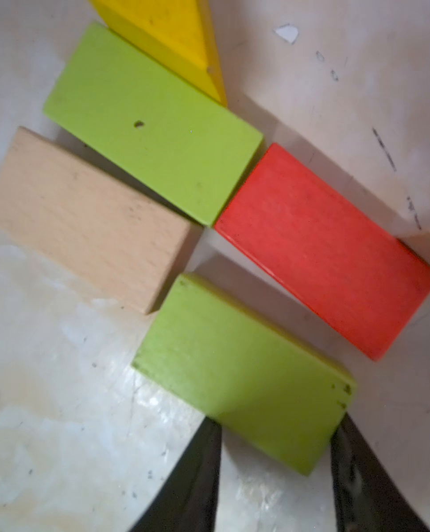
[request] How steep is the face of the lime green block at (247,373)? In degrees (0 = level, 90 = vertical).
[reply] 1 degree.
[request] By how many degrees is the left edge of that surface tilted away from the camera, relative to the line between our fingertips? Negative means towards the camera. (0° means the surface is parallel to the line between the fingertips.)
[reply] 1
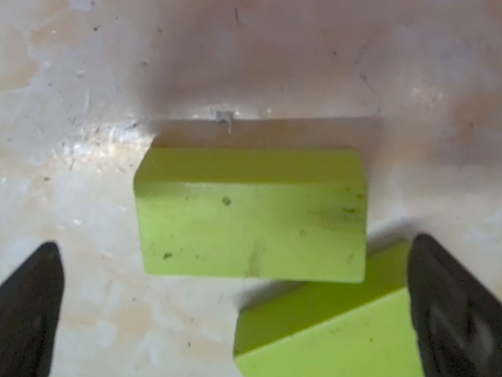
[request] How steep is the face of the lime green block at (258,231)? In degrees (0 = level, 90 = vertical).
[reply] 0 degrees.
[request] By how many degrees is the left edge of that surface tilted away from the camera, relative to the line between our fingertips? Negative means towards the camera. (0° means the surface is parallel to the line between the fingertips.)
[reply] 5
